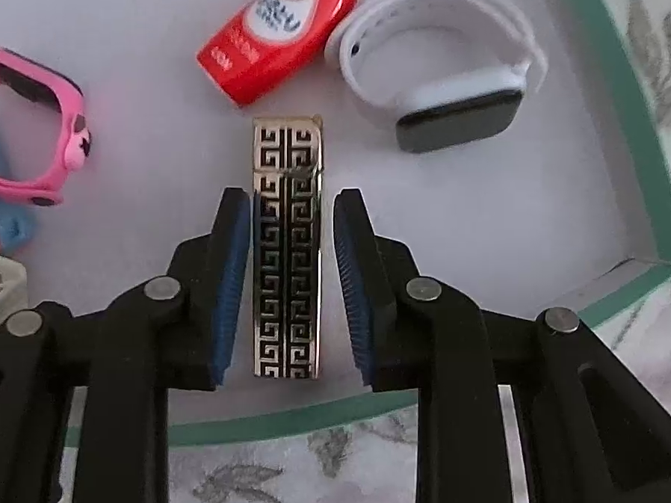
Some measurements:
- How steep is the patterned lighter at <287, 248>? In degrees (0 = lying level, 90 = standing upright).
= 1 deg.
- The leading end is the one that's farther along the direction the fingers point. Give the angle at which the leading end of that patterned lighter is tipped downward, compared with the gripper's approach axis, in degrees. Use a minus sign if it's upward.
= -62
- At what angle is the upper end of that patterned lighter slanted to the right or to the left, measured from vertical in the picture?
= 1 deg right.
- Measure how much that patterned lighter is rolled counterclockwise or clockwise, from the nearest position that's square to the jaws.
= 1 deg CW.
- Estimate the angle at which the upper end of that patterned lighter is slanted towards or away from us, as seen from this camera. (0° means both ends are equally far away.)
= 8 deg towards.
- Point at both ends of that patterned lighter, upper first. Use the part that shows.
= <289, 116> and <285, 378>
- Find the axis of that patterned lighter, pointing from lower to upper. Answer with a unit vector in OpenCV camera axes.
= x=0.01, y=-0.99, z=-0.13
